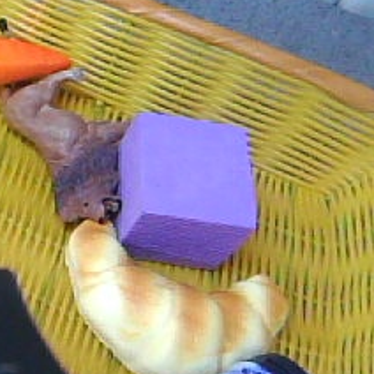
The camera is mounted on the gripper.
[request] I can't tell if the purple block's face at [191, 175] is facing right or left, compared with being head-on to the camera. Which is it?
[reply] right
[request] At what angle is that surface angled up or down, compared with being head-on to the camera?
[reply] up by 31 degrees
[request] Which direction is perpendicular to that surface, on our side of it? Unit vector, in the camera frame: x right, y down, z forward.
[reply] [0.33, -0.47, -0.82]
